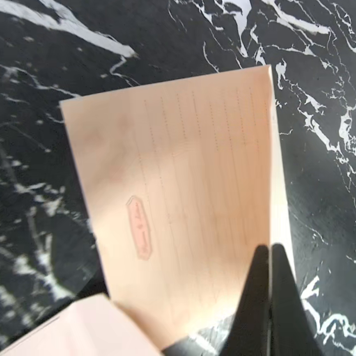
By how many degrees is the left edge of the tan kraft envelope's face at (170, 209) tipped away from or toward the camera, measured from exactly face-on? toward by 9 deg
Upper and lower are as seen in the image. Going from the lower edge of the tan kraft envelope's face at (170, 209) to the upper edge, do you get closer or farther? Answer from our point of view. closer
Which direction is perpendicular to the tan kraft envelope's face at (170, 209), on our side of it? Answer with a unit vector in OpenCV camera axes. (0.17, 0.09, -0.98)
